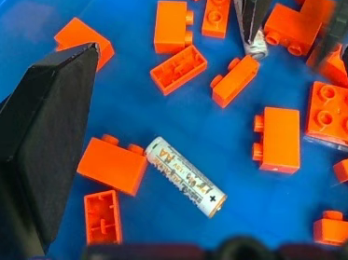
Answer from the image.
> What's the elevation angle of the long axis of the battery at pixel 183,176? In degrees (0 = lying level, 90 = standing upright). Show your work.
Ends: right 220,208; left 149,145
Axis, left to right (right, down, forward): (0.74, 0.62, -0.26)
Up: (-0.07, -0.27, -0.96)
Result: 2°
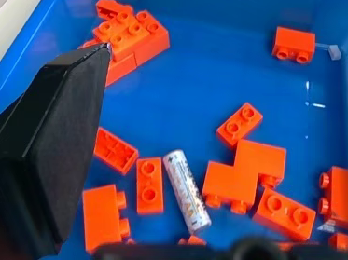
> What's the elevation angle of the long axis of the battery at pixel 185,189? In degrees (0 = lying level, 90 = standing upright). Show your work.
Ends: upper 171,152; lower 201,230
Axis, lower to upper (right, down, forward): (-0.36, -0.85, 0.38)
Up: (-0.02, -0.44, -0.90)
Result: 2°
